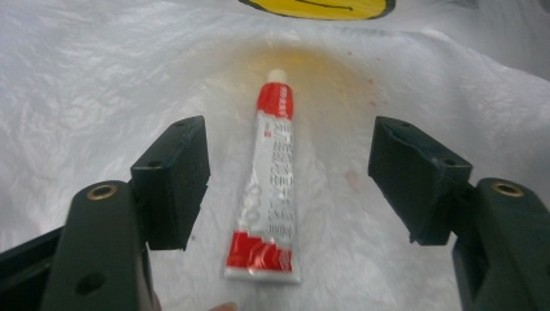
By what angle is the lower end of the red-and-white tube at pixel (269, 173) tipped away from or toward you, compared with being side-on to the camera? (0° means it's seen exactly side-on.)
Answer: 32 degrees toward
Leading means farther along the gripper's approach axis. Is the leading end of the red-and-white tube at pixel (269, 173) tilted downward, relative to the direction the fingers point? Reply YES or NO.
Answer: NO
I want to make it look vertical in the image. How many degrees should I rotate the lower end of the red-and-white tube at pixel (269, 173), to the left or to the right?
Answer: turn it 4 degrees right
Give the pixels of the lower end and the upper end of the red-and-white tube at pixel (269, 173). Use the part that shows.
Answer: (262, 280) and (277, 70)
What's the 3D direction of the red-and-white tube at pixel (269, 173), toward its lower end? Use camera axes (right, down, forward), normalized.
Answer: (-0.05, 0.85, -0.53)
